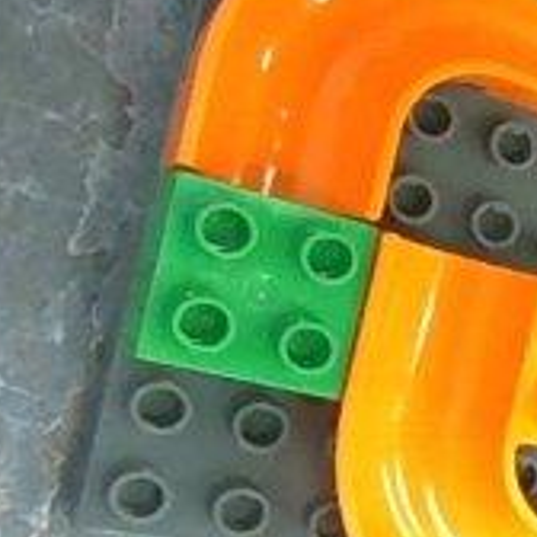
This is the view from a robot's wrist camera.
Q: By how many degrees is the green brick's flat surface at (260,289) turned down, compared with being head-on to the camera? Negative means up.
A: 1
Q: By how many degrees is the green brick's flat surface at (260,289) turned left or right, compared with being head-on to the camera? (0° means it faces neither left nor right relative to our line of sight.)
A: 9 degrees right
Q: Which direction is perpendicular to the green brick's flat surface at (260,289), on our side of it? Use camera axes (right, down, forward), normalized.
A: x=0.17, y=0.00, z=-0.99
